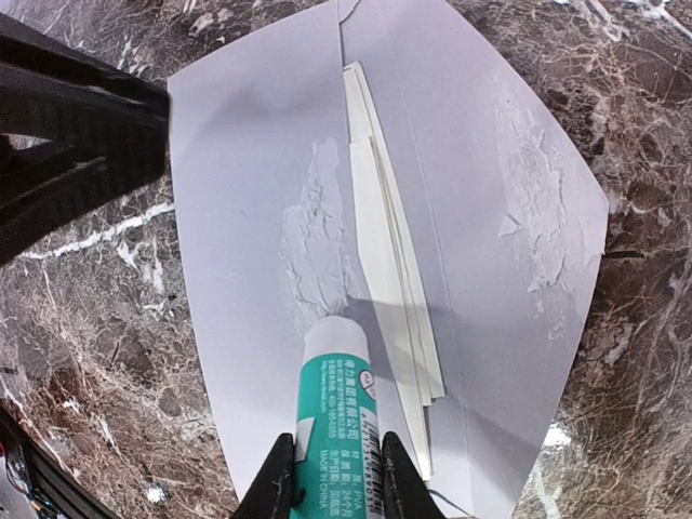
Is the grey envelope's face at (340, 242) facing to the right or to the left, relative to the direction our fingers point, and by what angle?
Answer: 22 degrees left
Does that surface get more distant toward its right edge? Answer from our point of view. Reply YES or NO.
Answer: NO
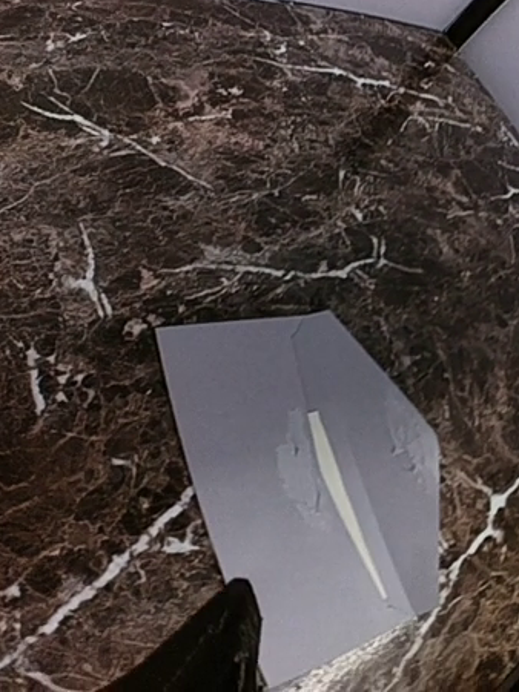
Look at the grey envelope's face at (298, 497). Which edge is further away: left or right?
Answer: right
